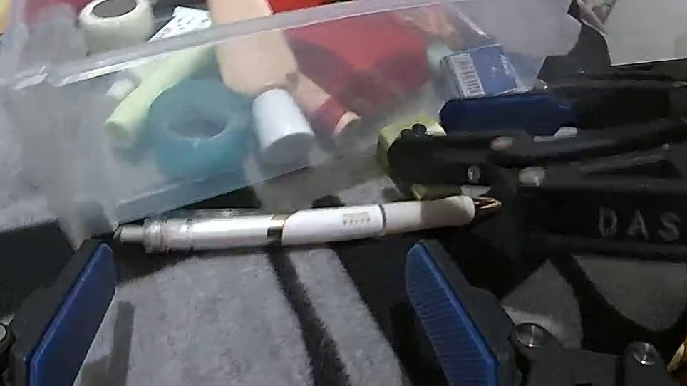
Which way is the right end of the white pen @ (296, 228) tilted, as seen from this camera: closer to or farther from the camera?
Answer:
Farther.
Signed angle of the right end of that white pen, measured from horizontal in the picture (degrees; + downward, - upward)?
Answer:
-4
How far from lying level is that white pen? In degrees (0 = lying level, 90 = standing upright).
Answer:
1°.
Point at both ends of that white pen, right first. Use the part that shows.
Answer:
(476, 208) and (115, 235)
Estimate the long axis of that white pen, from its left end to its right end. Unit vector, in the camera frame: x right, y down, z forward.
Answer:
(0.97, -0.07, 0.24)
